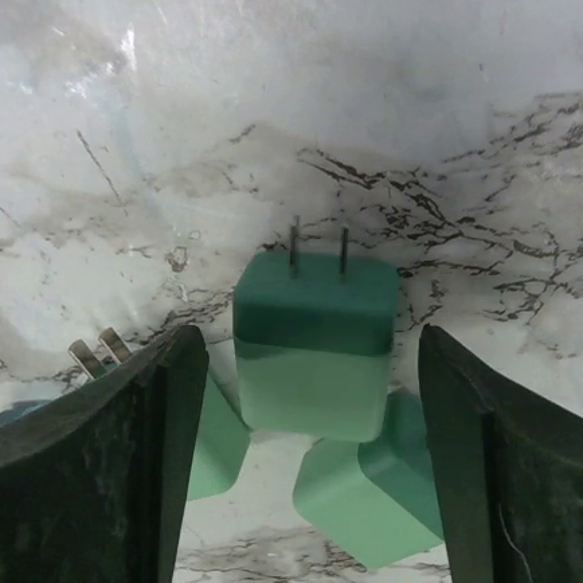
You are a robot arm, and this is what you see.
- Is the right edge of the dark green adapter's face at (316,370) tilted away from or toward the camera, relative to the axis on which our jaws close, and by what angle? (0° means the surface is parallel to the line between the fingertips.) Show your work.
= Normal (right, down, forward): x=-0.23, y=0.52, z=-0.82
Line between the fingertips: x=1.00, y=-0.01, z=-0.08
Result: 10 degrees toward the camera
